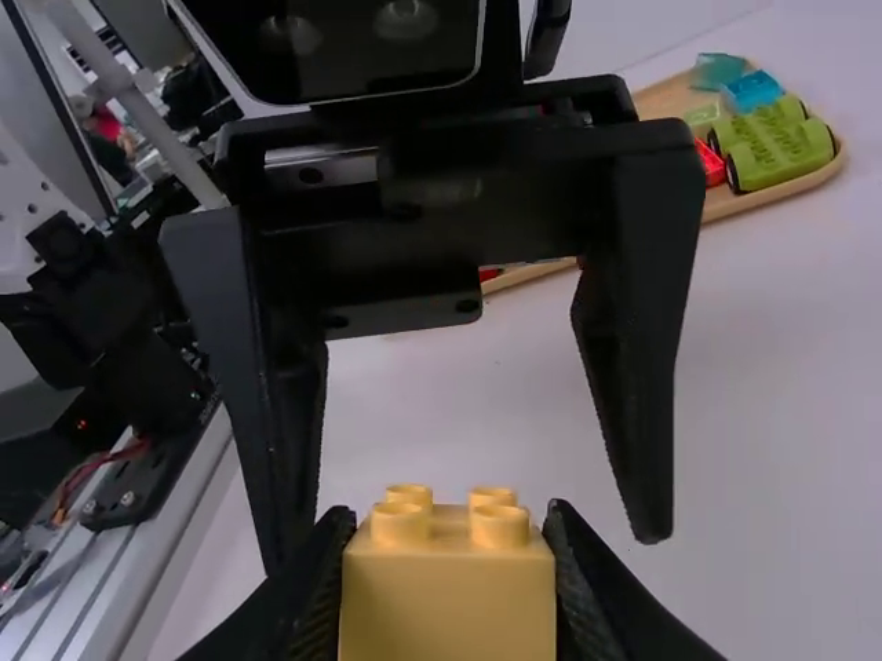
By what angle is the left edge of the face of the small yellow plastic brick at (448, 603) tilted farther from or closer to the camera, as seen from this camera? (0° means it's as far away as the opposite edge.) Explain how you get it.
Normal (right, down, forward): [-0.03, 0.00, -1.00]
Result: Farther by 1°

